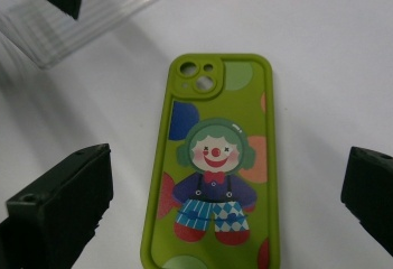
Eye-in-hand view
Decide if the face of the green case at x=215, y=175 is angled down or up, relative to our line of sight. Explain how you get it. Normal (right, down, forward): [-0.12, -0.39, -0.91]
Result: up
